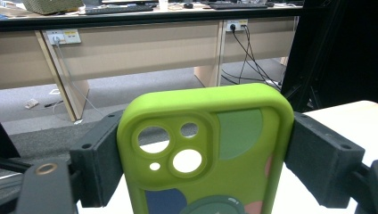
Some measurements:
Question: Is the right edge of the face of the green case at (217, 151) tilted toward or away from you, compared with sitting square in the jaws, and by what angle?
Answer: Away from me by 6°

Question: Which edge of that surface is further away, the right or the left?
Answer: The right edge

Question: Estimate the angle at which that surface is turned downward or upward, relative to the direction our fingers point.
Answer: Downward by 1°

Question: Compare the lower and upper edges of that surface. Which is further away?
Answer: The lower edge

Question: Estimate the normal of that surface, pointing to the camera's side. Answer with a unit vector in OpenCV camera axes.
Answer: x=0.11, y=0.32, z=-0.94

